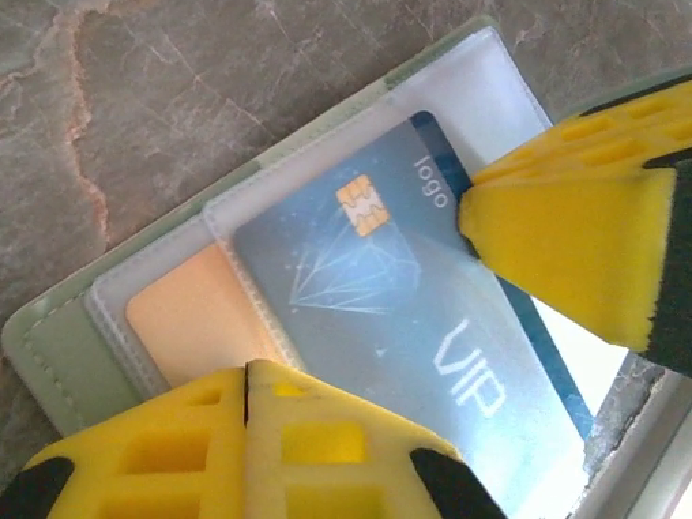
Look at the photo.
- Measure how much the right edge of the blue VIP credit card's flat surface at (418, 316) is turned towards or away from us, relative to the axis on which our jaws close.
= 22 degrees away
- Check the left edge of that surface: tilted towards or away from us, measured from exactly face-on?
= towards
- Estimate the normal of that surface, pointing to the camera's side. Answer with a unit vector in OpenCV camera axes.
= (0.51, -0.02, -0.86)
